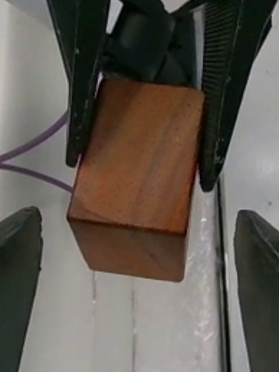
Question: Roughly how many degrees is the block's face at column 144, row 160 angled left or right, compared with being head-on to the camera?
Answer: Left by 5°

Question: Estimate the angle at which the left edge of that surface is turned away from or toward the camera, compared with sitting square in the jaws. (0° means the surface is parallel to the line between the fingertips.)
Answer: Away by 3°

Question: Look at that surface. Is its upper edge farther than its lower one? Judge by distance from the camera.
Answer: Yes

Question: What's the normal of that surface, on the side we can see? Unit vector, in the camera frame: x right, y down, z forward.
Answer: (-0.09, -0.36, -0.93)

